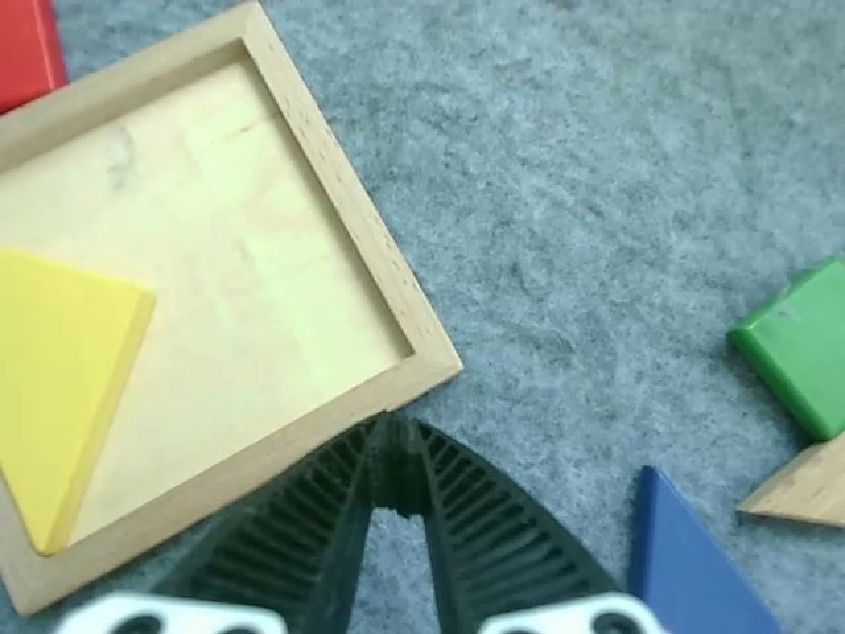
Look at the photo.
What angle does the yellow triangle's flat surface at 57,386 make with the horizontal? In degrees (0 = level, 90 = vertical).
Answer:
2 deg
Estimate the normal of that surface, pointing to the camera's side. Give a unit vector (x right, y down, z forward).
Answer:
[0.01, -0.15, -0.99]
